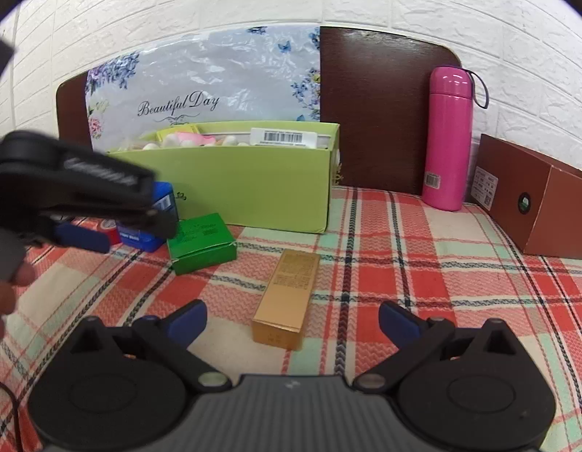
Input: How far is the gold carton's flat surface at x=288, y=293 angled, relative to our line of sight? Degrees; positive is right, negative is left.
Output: 0
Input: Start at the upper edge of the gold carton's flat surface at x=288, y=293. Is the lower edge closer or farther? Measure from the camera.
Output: closer
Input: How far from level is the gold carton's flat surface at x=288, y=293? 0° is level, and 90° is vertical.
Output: 2 degrees
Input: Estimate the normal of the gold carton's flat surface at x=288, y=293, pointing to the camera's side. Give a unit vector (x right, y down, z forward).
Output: [0.01, -0.86, -0.50]
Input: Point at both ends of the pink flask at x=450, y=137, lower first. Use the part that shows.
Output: x=442, y=210 and x=450, y=65
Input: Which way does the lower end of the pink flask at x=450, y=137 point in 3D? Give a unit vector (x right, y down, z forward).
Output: [0.02, 0.93, 0.37]
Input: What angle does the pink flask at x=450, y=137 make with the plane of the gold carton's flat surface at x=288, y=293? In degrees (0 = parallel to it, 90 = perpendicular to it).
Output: 81 degrees
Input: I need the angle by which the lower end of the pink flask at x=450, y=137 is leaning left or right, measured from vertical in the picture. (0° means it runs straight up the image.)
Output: 3 degrees left
